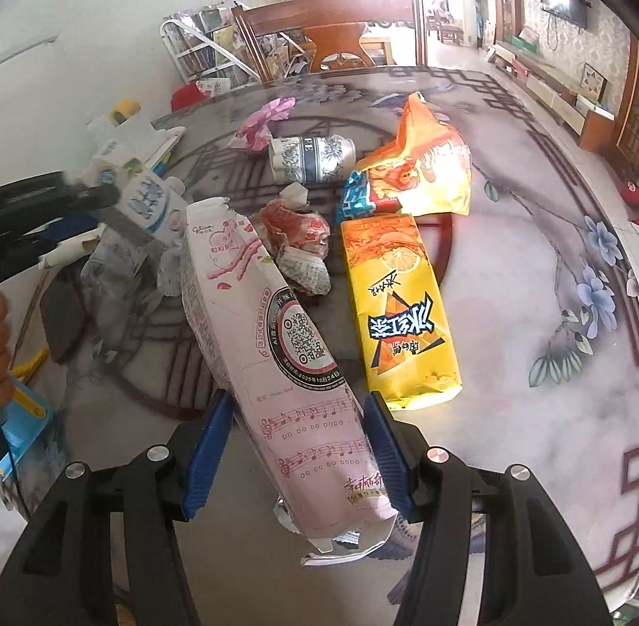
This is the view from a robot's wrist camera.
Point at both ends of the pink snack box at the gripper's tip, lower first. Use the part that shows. (372, 552) and (195, 202)
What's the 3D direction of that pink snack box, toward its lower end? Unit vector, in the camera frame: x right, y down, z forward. (0.48, 0.82, -0.31)
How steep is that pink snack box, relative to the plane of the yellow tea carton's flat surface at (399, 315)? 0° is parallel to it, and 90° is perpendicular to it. 9°
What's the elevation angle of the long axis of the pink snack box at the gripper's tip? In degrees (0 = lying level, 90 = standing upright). 10°
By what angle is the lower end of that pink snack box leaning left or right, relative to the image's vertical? right by 27°
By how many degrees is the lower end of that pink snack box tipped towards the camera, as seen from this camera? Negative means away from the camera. 17
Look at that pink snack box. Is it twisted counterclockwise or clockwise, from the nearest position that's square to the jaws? counterclockwise
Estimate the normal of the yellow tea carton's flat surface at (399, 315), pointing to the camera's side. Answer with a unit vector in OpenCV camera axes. (-0.19, -0.42, -0.89)
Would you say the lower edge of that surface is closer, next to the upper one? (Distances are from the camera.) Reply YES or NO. YES
